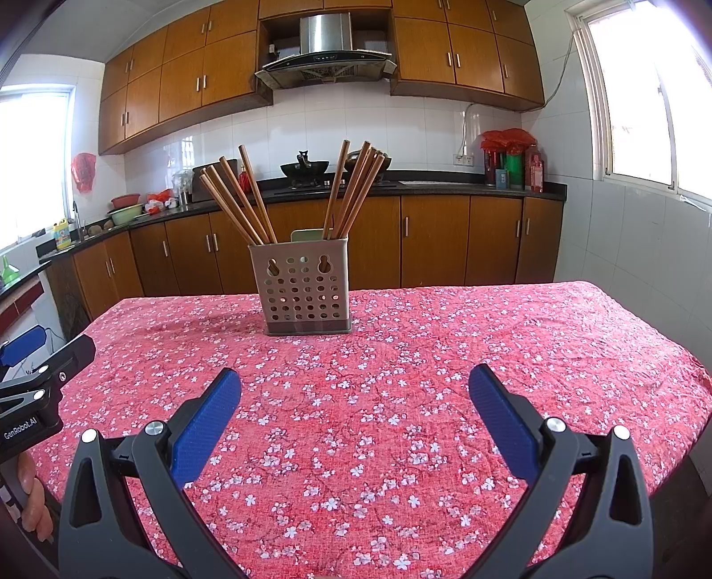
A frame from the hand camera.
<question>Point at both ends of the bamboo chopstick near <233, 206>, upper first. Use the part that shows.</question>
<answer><207, 166> and <261, 245></answer>
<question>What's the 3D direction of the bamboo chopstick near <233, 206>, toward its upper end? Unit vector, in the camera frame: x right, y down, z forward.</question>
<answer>(-0.38, -0.66, -0.65)</answer>
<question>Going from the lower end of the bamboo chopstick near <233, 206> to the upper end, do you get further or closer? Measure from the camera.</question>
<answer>Closer.</answer>
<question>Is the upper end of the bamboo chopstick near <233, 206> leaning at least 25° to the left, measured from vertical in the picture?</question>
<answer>Yes.</answer>
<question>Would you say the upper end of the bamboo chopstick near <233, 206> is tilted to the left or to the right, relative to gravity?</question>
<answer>Left.</answer>
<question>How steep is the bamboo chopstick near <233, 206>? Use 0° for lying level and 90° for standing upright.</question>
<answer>62°.</answer>
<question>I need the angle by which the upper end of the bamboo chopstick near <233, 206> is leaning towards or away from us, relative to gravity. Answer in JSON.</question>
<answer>{"direction": "towards", "degrees": 9}</answer>
